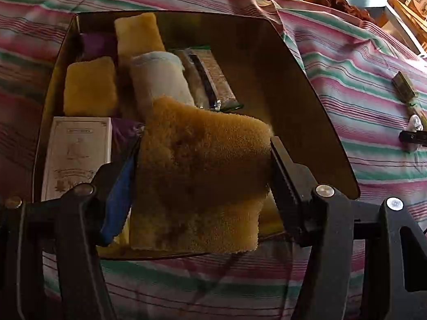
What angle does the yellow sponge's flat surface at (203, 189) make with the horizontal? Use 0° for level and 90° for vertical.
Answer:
25°
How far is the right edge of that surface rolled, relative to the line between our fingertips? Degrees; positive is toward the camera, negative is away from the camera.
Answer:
-7
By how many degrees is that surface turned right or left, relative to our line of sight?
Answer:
right by 8°
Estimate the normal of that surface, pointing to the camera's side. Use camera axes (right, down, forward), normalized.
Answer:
[0.17, 0.00, -0.98]
